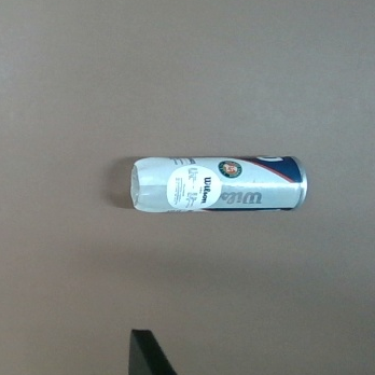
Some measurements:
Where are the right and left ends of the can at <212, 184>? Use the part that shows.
<306, 182> and <130, 186>
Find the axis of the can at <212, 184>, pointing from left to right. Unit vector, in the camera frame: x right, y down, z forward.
(0.95, -0.02, 0.30)
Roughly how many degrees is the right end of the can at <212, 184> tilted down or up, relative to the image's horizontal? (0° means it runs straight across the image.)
up by 1°
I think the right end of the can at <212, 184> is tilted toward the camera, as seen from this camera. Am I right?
no
